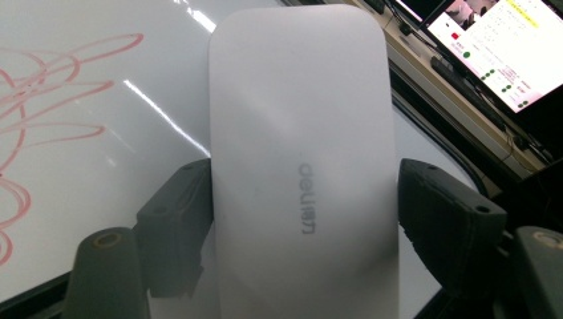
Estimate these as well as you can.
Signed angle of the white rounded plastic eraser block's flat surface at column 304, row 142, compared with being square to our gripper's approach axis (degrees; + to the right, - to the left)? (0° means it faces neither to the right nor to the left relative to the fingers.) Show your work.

Normal (right, down, forward): (0.01, -0.08, -1.00)
Fingers: (-0.01, -0.31, 0.95)
Result: 0

